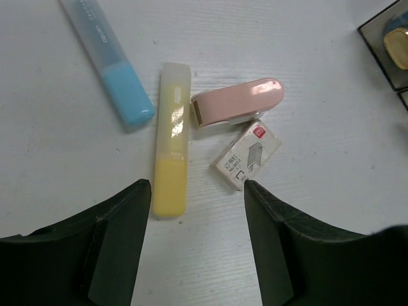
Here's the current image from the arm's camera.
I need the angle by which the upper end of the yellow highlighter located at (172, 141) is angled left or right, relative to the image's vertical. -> 2 deg right.
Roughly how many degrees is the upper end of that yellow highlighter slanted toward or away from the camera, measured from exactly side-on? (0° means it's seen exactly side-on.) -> 11 deg away.
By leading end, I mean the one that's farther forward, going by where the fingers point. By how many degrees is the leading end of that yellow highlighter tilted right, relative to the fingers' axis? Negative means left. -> 2
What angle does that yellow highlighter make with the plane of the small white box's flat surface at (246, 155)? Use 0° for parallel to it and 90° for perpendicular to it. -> 1 deg.
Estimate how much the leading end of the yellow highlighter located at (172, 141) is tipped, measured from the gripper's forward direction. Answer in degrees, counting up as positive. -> 32
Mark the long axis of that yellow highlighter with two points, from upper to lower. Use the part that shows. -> (175, 63) and (170, 217)
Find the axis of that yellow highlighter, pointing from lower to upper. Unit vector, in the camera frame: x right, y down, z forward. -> [0.02, -0.99, 0.13]
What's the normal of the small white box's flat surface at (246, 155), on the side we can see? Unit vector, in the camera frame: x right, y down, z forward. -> [0.20, -0.10, -0.97]
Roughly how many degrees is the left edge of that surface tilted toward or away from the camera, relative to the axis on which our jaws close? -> 13 deg toward.
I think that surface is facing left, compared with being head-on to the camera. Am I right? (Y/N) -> N
